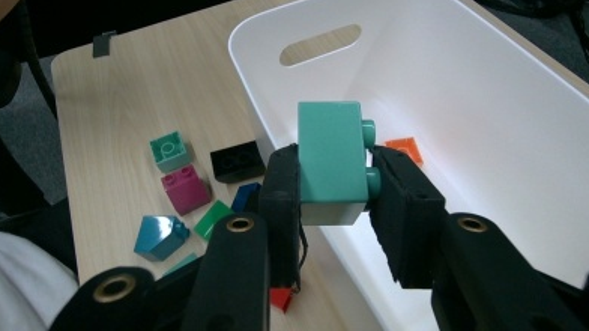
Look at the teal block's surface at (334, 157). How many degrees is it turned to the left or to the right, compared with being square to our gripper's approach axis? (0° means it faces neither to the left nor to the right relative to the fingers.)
4 degrees to the left
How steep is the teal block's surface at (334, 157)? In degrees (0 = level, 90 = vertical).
9 degrees
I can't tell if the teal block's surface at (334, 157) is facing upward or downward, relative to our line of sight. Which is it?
upward
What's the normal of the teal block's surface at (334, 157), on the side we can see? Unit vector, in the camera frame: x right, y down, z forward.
x=-0.08, y=-0.37, z=-0.93
